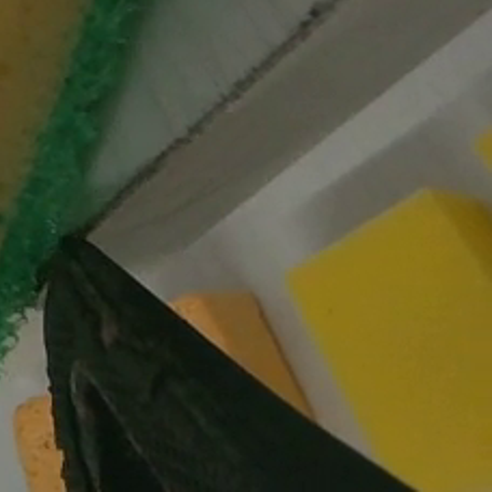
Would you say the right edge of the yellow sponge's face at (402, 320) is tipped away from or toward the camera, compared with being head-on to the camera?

Toward.

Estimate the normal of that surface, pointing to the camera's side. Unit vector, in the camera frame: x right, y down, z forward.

(-0.60, -0.03, -0.80)

